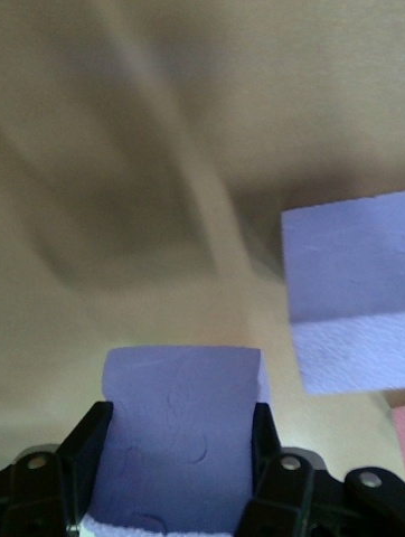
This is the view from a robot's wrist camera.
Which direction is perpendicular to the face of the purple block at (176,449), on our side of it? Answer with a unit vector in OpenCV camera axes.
(-0.19, -0.67, -0.72)

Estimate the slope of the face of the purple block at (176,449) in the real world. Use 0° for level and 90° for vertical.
90 deg

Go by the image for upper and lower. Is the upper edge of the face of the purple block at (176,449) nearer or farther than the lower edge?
Farther

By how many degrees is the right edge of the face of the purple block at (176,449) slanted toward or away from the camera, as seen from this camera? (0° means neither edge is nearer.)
15 deg toward the camera

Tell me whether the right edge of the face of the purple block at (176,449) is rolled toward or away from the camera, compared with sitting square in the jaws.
Toward the camera

